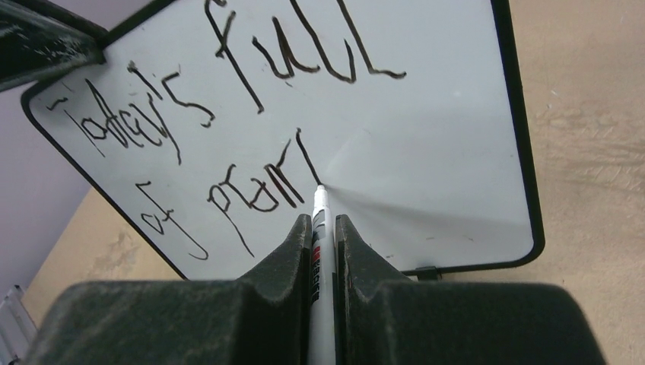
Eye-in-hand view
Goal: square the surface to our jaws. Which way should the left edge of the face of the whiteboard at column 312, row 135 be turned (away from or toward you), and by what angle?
turn it 15 deg toward me

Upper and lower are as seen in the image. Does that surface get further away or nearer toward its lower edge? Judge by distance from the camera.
further away

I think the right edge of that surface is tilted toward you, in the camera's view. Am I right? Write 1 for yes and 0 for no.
1

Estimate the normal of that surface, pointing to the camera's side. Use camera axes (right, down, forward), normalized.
[-0.27, 0.59, -0.76]

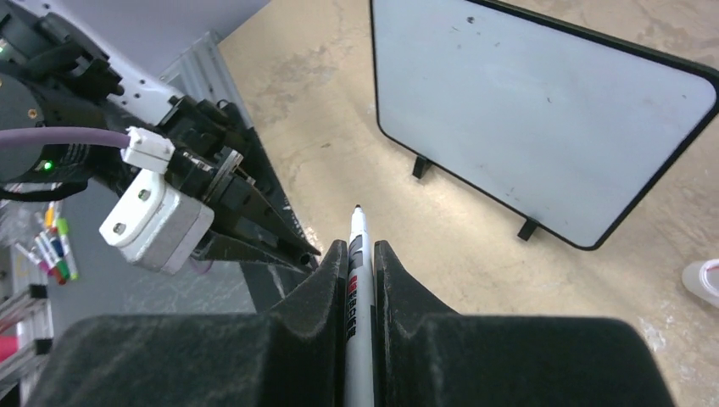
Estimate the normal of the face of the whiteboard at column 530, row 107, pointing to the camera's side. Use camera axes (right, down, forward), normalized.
[-0.69, 0.61, -0.38]

